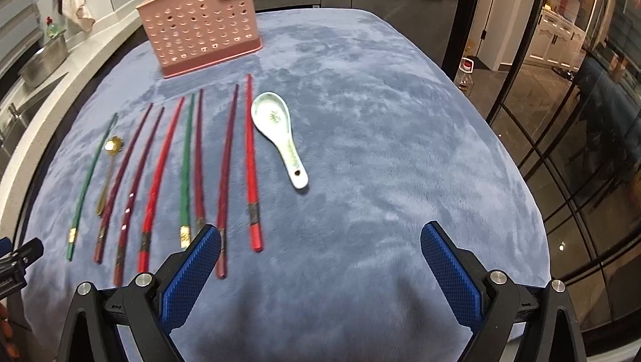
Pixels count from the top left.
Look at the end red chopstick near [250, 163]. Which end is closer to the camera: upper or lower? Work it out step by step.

Ends: lower [258, 251]; upper [249, 74]
Axis, upper to lower (right, down, forward): (0.21, 0.81, -0.55)
Result: the lower end

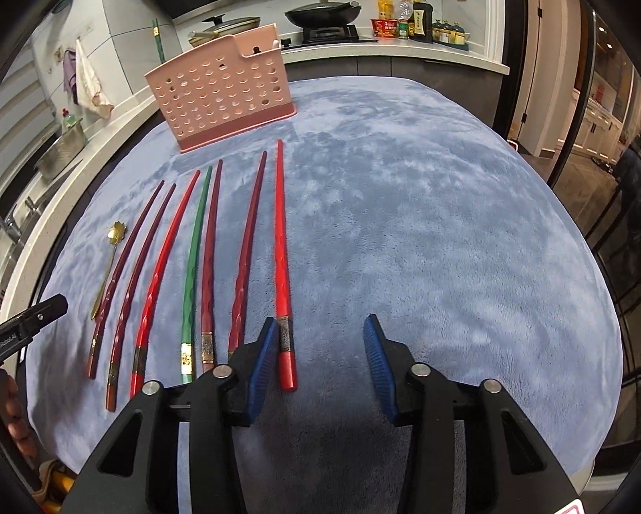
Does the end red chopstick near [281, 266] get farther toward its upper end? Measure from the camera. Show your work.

Ends: upper [280, 140]; lower [290, 391]
Axis, lower to upper (right, down, forward): (-0.12, -0.80, 0.59)
Result: yes

